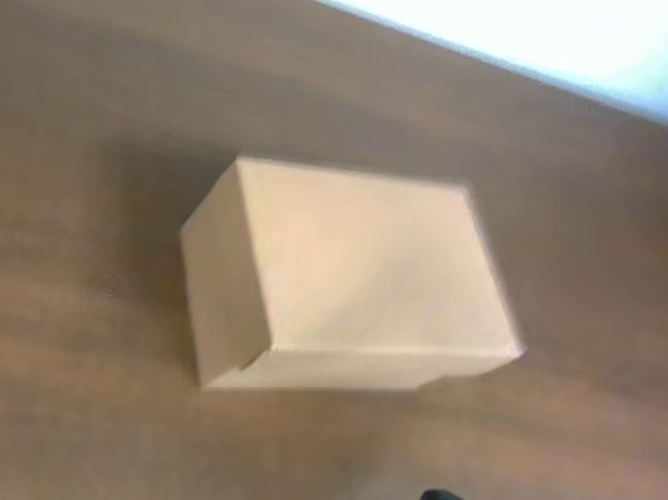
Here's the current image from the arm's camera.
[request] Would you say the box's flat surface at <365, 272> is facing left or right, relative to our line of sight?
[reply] Right
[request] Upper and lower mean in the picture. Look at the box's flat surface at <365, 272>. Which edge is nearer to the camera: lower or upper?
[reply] Lower
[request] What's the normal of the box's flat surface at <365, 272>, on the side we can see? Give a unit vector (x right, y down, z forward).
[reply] [0.56, -0.46, -0.69]
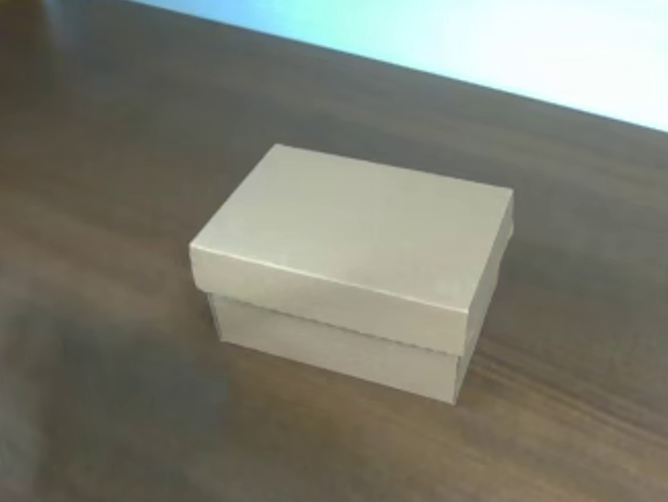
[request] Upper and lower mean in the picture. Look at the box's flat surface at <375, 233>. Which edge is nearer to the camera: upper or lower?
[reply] Lower
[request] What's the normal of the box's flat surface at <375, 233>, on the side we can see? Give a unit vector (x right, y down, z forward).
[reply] [-0.06, -0.75, -0.66]
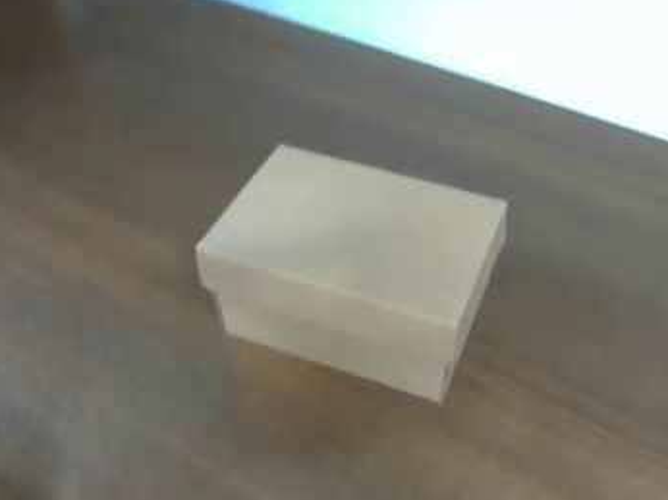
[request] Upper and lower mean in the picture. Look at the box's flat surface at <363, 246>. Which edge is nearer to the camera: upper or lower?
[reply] Lower
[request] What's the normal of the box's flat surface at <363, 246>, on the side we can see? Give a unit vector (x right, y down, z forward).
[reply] [-0.03, -0.71, -0.70]
